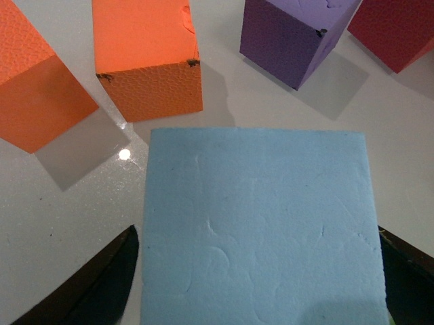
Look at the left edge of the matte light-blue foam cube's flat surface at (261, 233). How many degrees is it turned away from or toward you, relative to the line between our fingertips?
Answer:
1 deg toward me.
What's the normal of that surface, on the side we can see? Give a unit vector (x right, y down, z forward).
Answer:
[0.03, -0.29, -0.96]
